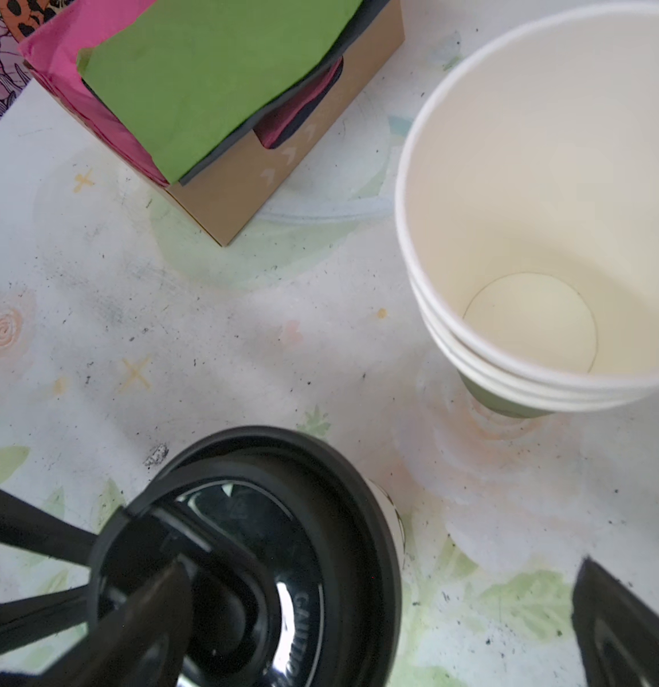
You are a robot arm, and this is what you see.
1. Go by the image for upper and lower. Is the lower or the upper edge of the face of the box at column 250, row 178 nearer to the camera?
upper
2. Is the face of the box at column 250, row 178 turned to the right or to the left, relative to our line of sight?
right
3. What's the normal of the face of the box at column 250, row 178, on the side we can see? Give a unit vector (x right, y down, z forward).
[0.68, 0.59, -0.43]
